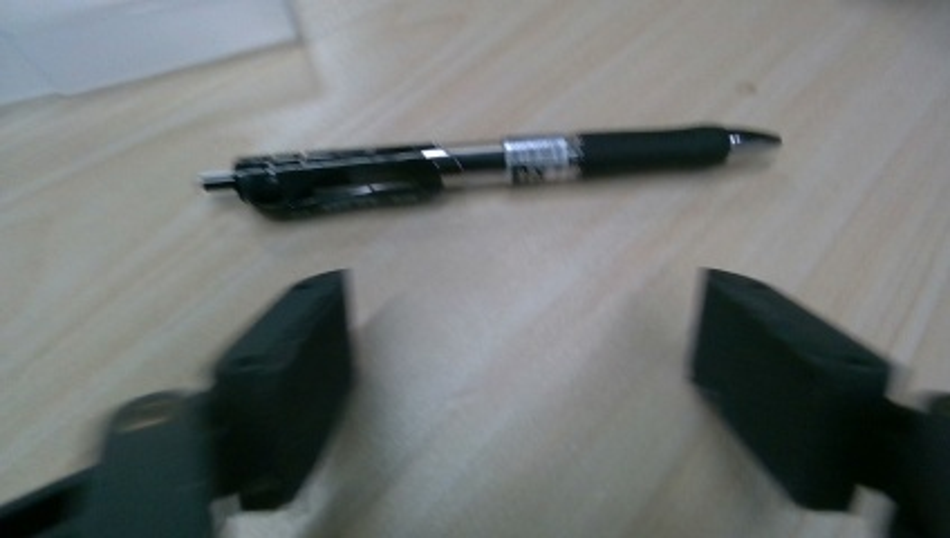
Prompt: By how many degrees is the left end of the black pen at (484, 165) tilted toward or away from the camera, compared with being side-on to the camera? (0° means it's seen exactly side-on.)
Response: toward by 6 degrees

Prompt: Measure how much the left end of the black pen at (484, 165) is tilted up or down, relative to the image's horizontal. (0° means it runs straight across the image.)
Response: down by 6 degrees

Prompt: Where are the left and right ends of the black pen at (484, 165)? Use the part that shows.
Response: (203, 193) and (778, 137)

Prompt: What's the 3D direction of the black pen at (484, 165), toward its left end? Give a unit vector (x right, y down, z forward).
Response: [-0.99, 0.11, -0.04]

